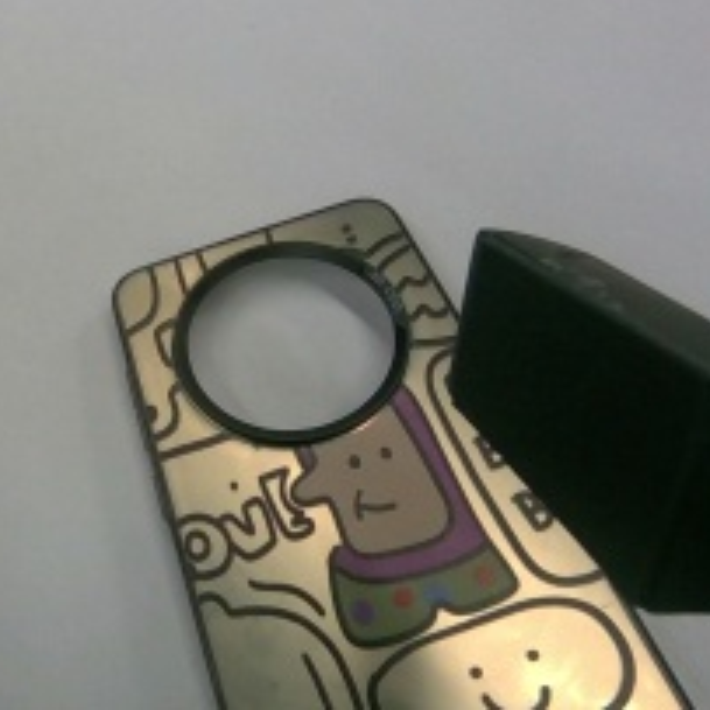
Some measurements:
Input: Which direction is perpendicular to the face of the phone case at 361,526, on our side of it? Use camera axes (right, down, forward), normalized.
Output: x=0.03, y=-0.49, z=-0.87
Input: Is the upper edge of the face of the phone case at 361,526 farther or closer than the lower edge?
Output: Farther.
